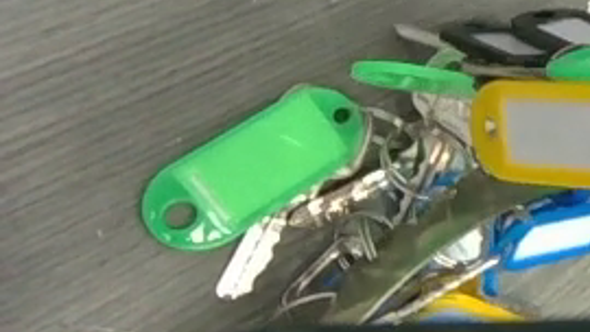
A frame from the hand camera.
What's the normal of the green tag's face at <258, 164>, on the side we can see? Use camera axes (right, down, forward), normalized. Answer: (0.25, 0.08, -0.97)
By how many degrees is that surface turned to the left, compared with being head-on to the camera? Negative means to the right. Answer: -13
